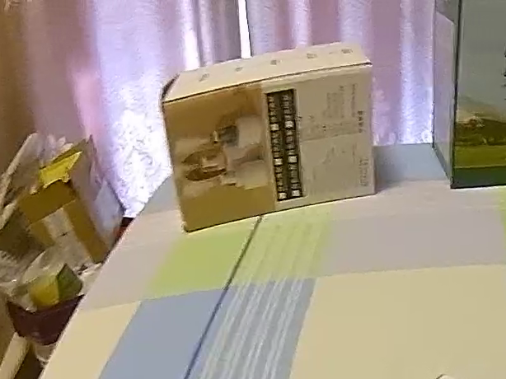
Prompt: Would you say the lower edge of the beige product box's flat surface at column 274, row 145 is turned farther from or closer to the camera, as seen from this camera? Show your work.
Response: Normal (right, down, forward): x=0.02, y=0.37, z=-0.93
Result: farther

